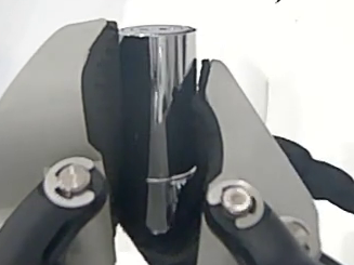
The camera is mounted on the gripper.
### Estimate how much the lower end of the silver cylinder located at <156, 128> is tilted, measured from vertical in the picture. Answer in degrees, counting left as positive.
3

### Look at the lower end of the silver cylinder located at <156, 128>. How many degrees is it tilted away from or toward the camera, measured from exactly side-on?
5° away from the camera

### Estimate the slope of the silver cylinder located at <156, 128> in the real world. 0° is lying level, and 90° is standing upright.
30°

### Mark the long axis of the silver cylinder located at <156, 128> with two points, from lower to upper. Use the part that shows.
<150, 236> and <161, 25>

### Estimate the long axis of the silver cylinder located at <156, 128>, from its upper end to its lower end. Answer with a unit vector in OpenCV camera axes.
x=-0.05, y=0.99, z=0.09

